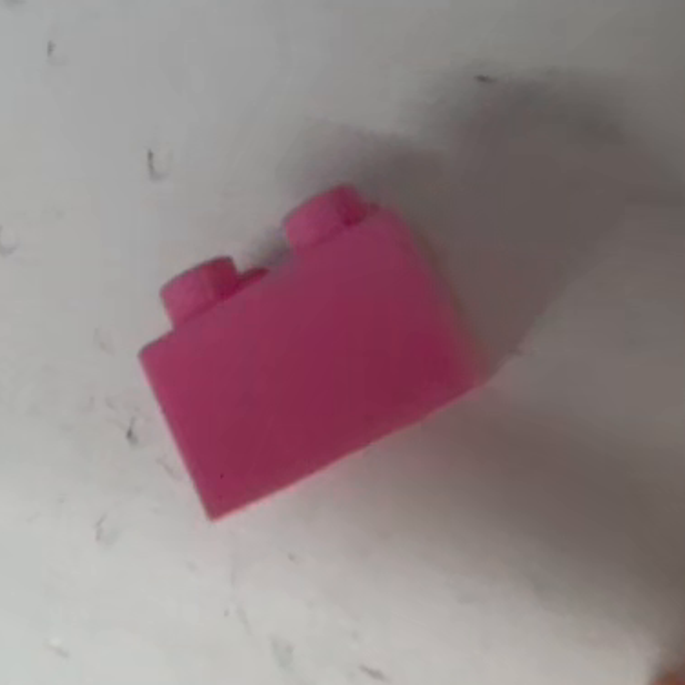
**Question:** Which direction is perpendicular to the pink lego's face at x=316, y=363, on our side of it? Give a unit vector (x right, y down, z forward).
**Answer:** (-0.18, 0.05, -0.98)

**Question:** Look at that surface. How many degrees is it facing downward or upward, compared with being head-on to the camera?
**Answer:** Downward by 4°.

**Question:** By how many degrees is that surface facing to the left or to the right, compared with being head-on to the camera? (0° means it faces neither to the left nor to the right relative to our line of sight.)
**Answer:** To the left by 11°.

